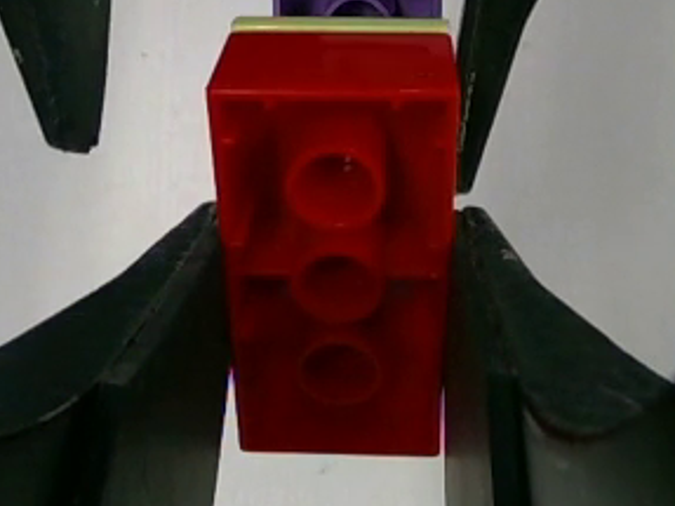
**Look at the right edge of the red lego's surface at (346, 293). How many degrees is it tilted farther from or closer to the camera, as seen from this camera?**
Closer by 5°.

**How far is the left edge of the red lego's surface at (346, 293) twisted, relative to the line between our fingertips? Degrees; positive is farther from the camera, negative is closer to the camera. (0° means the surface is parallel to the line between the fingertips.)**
2

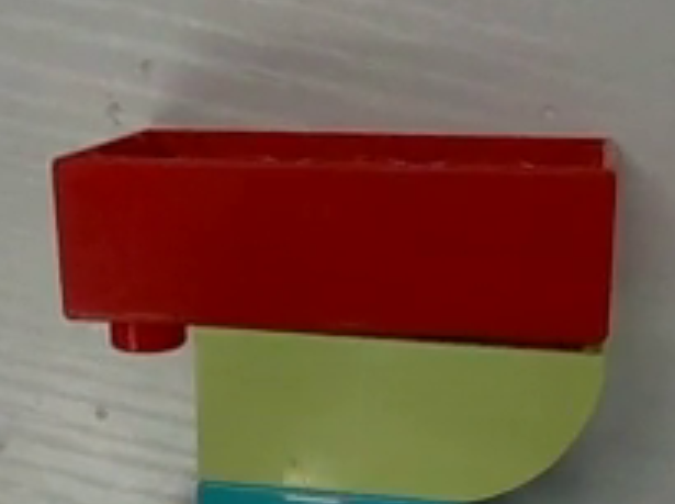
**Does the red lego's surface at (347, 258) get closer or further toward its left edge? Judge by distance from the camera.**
Further.

